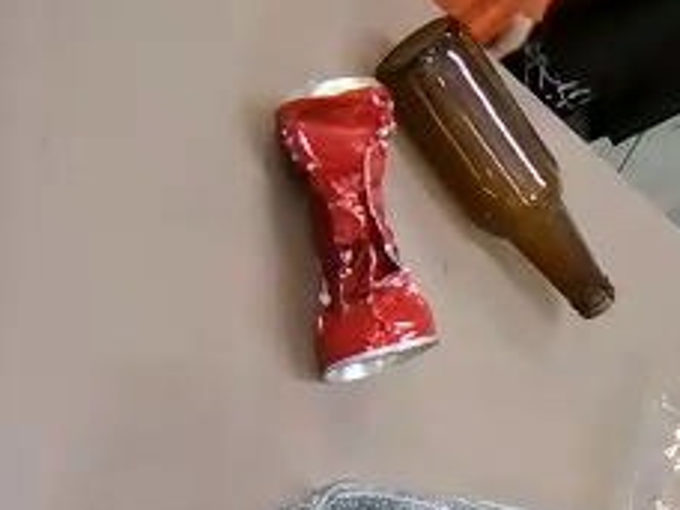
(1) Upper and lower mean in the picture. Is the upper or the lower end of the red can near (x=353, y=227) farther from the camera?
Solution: Upper
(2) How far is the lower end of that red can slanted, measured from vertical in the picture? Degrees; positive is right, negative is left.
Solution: 10
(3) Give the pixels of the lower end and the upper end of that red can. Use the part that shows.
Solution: (x=382, y=373) and (x=331, y=81)
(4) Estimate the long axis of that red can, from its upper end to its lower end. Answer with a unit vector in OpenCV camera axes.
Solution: x=0.19, y=0.91, z=-0.36
